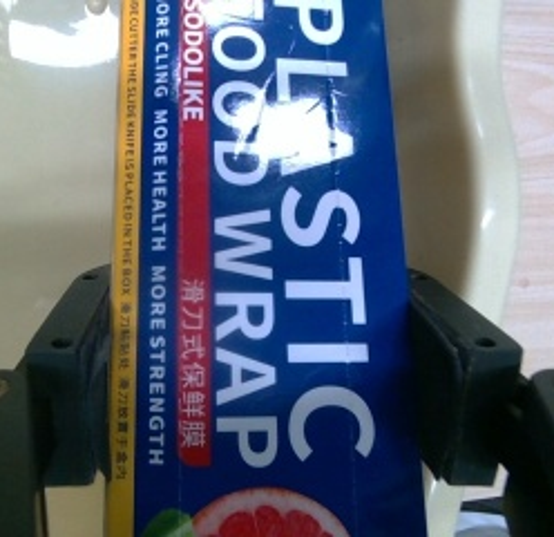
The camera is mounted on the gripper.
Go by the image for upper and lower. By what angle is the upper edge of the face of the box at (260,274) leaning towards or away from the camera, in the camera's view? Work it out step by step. Normal (right, down, forward): x=0.21, y=-0.11, z=-0.97
Result: away by 6°
